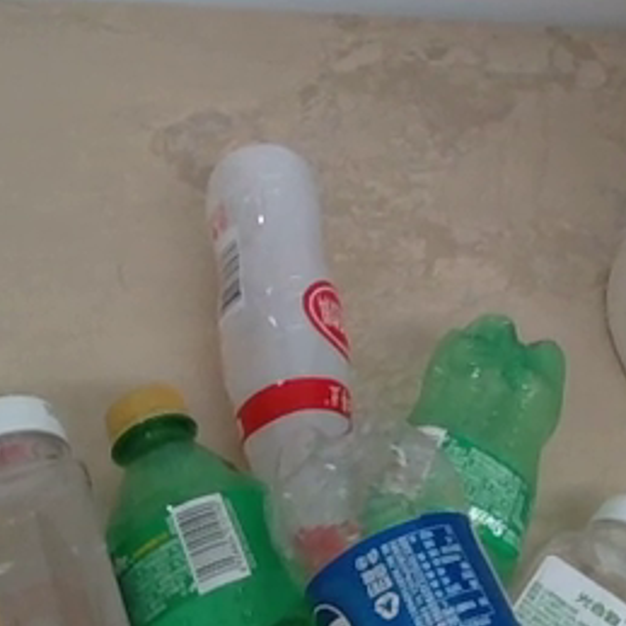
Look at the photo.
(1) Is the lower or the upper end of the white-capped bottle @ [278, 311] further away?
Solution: upper
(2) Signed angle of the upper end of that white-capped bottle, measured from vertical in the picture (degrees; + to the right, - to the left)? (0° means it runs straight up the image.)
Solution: -7
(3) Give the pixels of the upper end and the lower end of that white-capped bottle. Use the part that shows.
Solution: [259, 145] and [299, 481]
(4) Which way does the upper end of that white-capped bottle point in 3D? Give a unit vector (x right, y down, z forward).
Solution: [-0.12, -0.85, 0.51]
